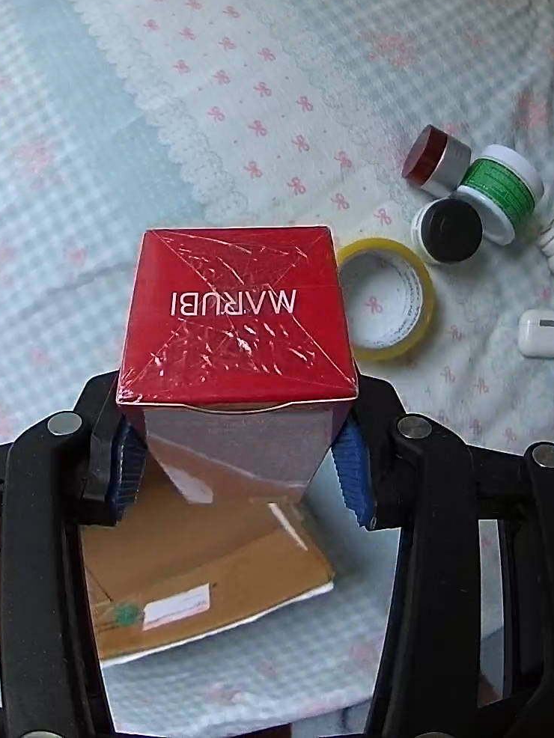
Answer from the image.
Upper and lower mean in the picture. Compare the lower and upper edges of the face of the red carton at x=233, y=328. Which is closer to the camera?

lower

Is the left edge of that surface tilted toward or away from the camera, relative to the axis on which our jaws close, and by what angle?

away by 2°

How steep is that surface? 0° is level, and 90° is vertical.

35°

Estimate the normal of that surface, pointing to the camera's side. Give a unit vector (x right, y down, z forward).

x=0.04, y=-0.43, z=-0.90

